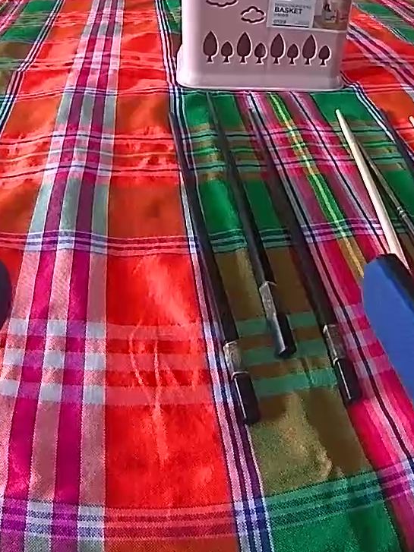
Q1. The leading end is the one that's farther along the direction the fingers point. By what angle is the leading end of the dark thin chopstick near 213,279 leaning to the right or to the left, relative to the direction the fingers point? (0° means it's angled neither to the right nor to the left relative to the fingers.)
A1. left by 9 degrees

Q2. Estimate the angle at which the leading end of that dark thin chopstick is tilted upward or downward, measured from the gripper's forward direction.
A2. up by 15 degrees

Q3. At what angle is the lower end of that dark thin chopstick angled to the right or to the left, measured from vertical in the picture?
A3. right by 14 degrees

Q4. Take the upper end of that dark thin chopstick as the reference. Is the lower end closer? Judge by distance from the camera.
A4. yes

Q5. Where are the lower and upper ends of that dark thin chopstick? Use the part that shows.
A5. 251,424 and 176,133

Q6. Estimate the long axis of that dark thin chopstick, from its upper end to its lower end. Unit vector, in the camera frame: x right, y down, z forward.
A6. x=0.18, y=0.74, z=-0.64

